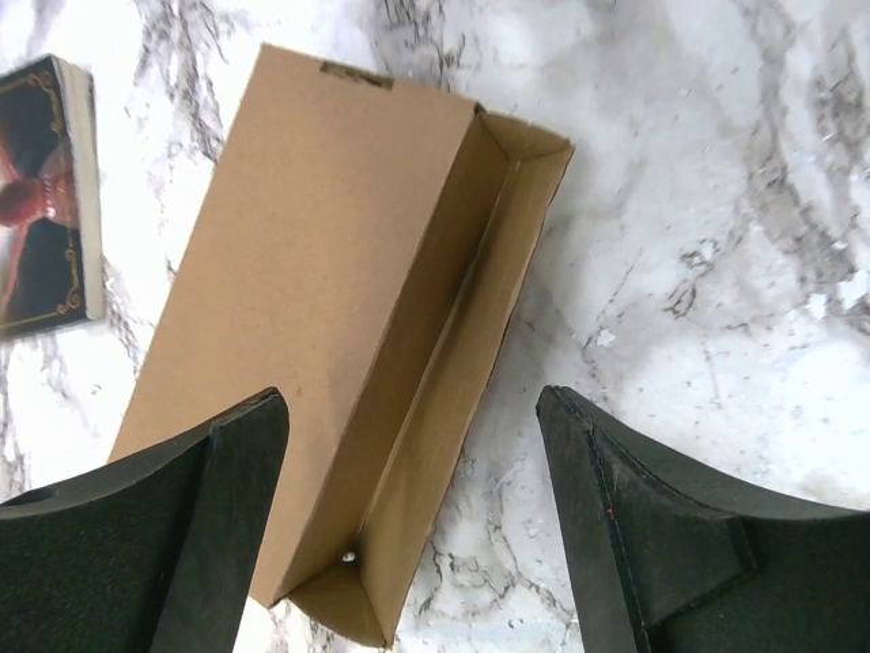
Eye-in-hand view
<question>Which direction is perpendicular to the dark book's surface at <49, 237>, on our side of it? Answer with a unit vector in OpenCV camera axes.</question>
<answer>(-0.36, -0.02, -0.93)</answer>
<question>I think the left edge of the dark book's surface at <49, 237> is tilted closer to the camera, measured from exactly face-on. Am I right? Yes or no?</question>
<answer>No</answer>
